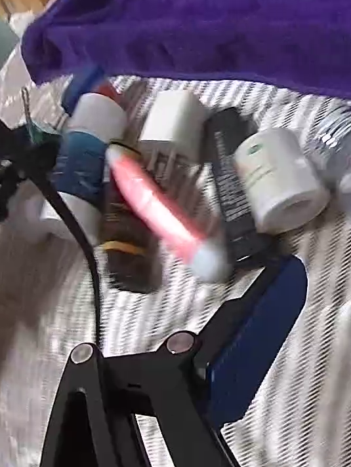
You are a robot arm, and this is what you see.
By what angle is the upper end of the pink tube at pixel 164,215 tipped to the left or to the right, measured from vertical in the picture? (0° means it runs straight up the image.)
40 degrees to the left.
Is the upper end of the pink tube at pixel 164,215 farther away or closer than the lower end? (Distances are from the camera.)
Farther away.
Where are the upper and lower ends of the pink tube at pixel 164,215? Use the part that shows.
112,145 and 224,280
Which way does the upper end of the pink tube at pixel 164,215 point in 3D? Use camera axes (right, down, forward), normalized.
[-0.59, -0.62, 0.52]
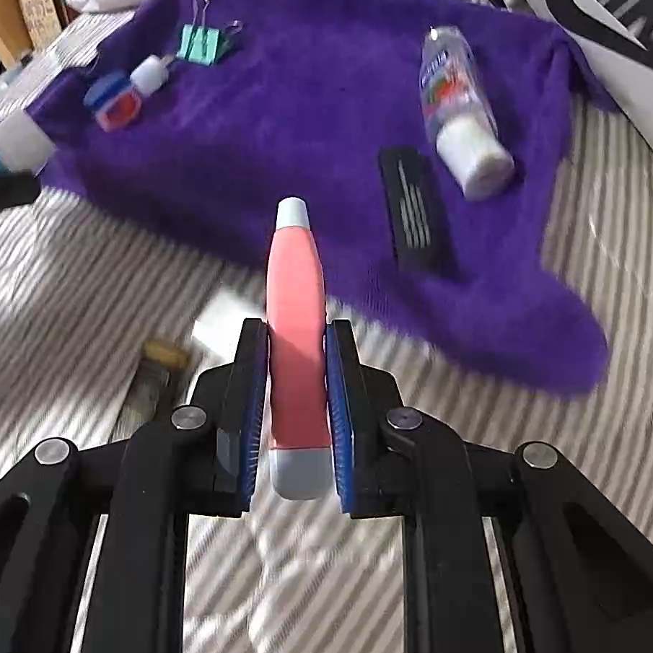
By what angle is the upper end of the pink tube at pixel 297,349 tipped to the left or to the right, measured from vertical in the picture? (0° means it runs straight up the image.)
1 degree to the left.
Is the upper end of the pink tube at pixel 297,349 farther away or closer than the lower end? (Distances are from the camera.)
Farther away.
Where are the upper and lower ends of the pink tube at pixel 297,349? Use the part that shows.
293,197 and 301,500
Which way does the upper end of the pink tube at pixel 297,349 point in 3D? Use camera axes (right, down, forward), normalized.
[-0.05, -0.97, 0.24]
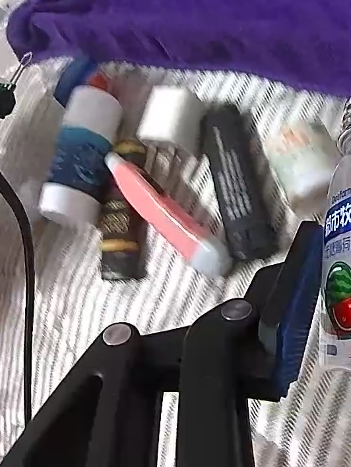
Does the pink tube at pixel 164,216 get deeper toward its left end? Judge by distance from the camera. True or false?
True.
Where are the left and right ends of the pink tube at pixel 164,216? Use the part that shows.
106,156 and 227,271
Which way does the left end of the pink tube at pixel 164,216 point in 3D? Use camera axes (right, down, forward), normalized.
[-0.66, -0.58, 0.47]
